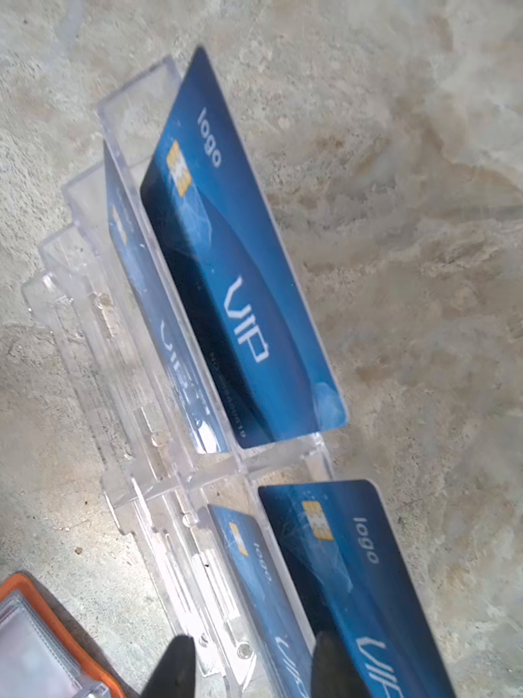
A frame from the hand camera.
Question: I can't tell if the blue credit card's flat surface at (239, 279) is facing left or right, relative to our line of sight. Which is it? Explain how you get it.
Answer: Normal (right, down, forward): (-0.79, 0.27, -0.55)
Result: Left

